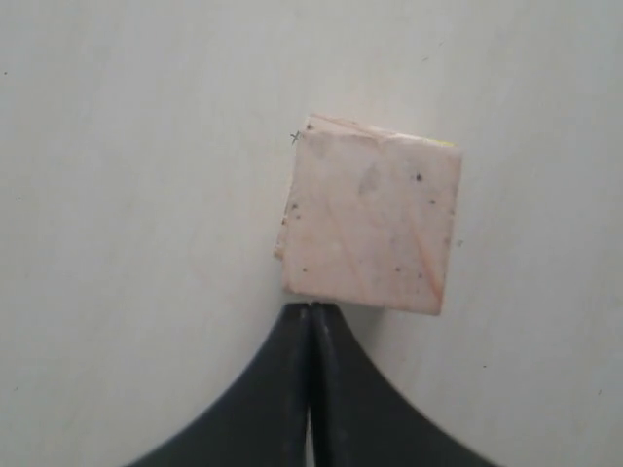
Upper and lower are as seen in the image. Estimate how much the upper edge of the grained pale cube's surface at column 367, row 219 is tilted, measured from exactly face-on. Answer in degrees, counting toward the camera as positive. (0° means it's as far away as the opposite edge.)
1
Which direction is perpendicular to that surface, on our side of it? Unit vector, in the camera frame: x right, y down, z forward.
(-0.08, 0.04, -1.00)
